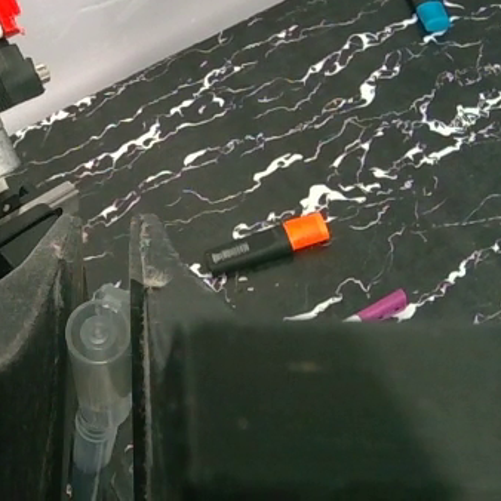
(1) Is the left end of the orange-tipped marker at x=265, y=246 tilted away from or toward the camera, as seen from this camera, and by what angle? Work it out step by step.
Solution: Ends: left x=205, y=265; right x=326, y=226
Axis, right to left (right, down, forward): (-0.95, 0.32, -0.04)
Result: Toward by 4°
